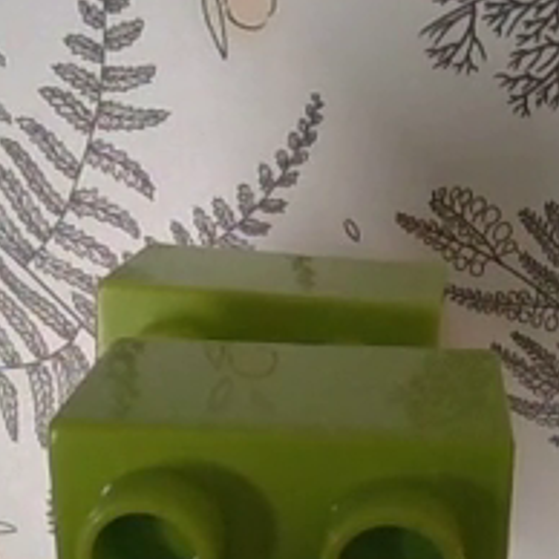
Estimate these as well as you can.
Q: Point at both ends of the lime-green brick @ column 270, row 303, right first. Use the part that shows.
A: column 442, row 310 and column 99, row 296
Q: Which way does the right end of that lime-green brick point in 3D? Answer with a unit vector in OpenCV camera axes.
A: (1.00, 0.04, -0.09)
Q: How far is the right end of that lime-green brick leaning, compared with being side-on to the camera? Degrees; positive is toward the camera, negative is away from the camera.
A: 6
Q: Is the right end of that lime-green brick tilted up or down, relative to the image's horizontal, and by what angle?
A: down by 2 degrees
